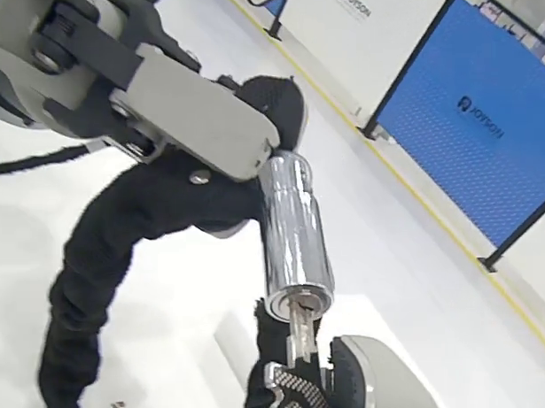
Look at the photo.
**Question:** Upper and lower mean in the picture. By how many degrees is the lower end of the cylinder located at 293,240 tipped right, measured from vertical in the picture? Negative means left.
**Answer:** 9

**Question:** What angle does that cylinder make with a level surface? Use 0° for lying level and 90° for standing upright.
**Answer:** 22°.

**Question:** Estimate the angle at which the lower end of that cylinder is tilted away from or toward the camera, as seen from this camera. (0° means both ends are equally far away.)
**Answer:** Toward the camera by 27°.

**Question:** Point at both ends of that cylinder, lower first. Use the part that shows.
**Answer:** 305,321 and 279,151

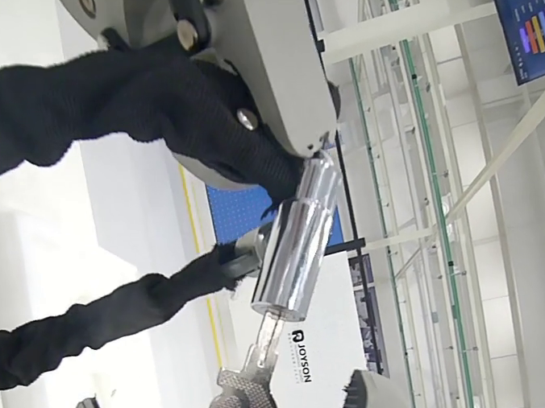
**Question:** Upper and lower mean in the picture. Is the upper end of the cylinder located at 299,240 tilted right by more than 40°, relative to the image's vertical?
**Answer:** No.

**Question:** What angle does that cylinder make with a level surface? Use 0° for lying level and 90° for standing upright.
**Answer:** 25°.

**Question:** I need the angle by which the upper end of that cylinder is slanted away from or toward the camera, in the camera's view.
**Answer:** Away from the camera by 25°.

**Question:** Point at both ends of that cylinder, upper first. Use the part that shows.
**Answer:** 325,152 and 275,317

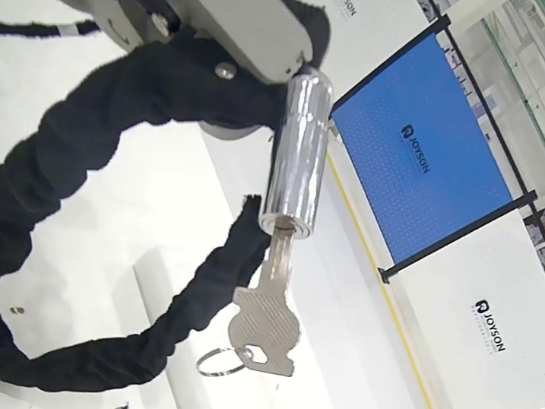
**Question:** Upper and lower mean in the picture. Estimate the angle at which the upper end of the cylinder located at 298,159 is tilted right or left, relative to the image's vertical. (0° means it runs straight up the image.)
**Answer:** Right by 9°.

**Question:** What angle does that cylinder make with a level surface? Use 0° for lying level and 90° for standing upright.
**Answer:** 27°.

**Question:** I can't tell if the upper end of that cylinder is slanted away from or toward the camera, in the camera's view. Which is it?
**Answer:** Away from the camera.

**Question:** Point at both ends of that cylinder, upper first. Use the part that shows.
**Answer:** 312,68 and 286,237

